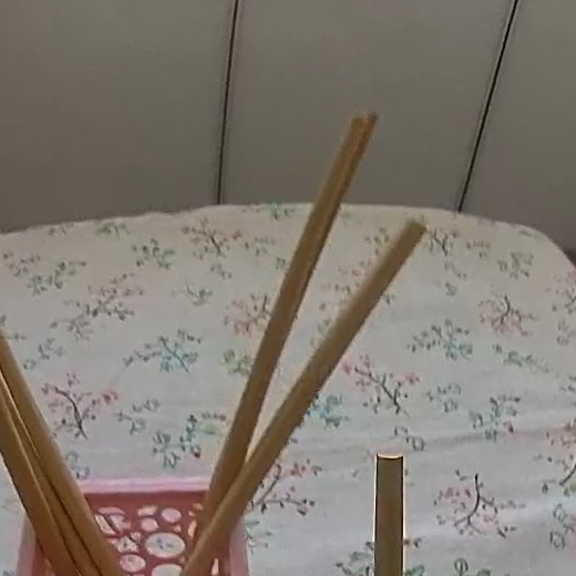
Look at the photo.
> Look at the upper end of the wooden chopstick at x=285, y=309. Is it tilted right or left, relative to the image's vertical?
right
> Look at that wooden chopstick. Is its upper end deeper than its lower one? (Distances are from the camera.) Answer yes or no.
no
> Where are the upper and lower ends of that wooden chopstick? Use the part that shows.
x=366, y=111 and x=214, y=513
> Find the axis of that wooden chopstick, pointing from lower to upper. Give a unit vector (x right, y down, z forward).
(0.34, -0.93, -0.13)
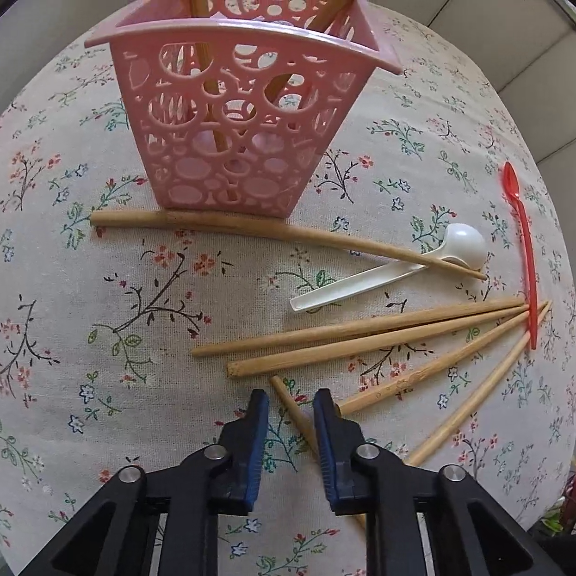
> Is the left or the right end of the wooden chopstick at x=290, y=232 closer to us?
left
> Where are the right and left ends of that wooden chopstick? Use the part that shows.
x=487, y=278 and x=89, y=218
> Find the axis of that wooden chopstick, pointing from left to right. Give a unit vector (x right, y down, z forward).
(0.98, 0.12, 0.17)
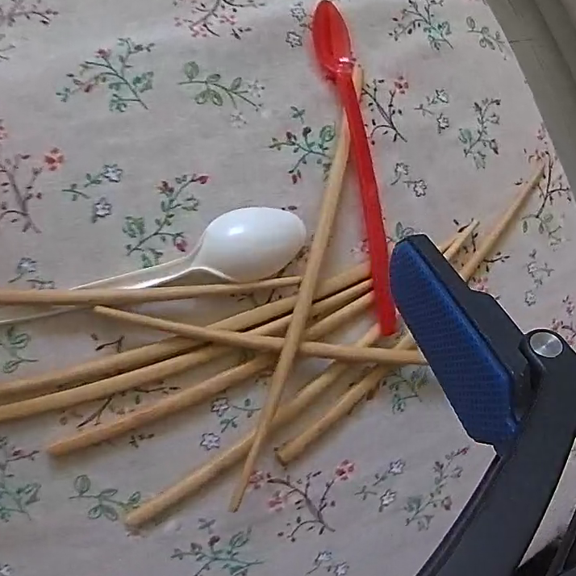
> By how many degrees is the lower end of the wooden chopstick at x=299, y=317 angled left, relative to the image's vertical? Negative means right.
17
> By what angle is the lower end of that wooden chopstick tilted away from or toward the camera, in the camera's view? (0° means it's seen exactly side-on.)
5 degrees toward
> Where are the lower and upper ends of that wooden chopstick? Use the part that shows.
x=230, y=510 and x=349, y=114
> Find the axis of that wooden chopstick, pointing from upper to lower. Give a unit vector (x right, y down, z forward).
(-0.26, 0.96, -0.12)
